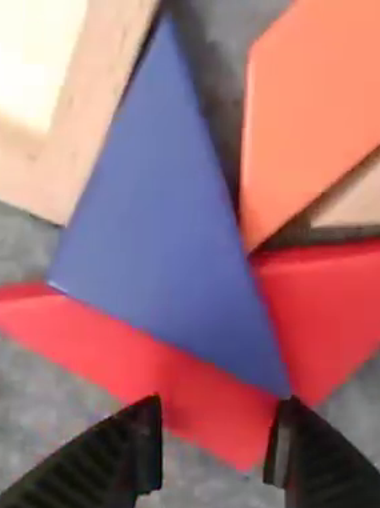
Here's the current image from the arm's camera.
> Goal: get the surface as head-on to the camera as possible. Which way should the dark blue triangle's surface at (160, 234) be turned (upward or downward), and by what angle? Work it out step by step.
Normal (right, down, forward): [-0.05, 0.37, -0.93]
Result: turn it 20° upward
